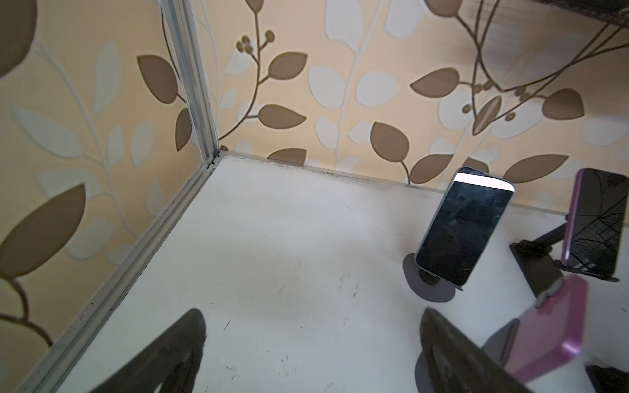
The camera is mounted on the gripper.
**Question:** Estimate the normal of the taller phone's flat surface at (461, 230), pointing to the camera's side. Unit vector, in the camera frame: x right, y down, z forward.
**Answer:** [-0.30, 0.05, -0.95]

